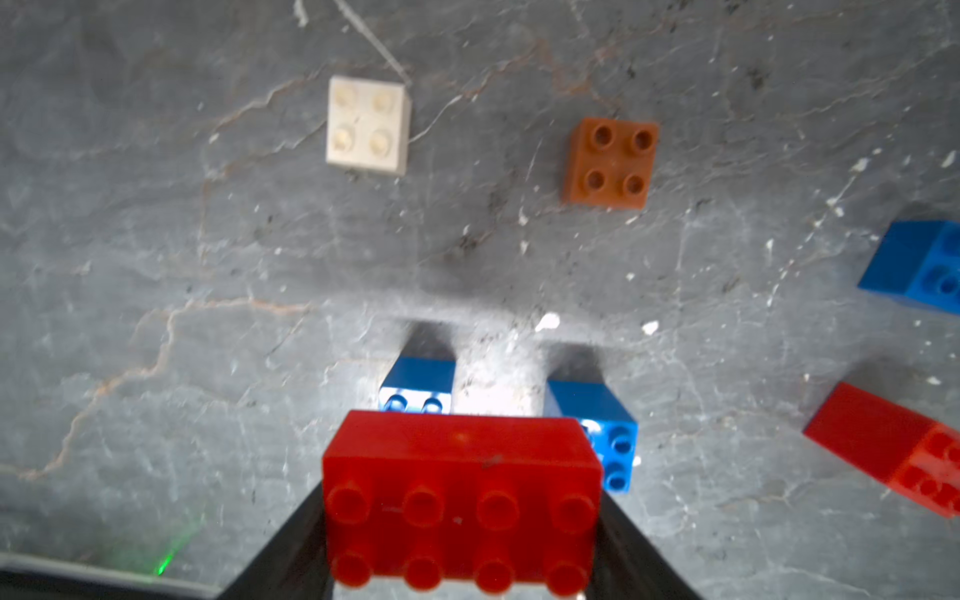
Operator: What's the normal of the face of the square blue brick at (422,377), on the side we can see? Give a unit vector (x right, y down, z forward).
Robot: x=0.10, y=-0.98, z=-0.19
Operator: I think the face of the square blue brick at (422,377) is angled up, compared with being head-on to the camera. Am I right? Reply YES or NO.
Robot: YES
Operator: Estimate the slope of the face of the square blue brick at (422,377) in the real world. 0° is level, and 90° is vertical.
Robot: 90°
